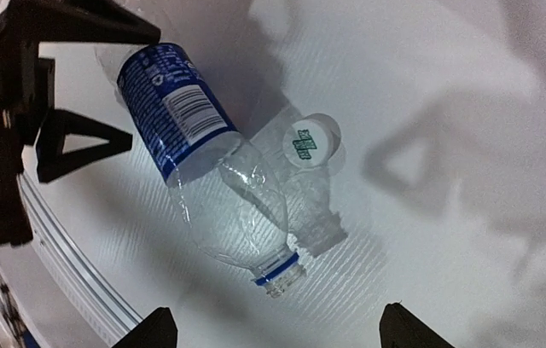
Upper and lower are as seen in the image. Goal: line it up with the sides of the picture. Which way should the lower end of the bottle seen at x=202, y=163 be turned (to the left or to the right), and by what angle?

Turn it 31 deg left

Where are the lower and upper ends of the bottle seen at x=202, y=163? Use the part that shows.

x=284, y=291 and x=129, y=28

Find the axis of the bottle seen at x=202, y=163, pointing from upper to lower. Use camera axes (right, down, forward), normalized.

(0.53, 0.85, -0.03)

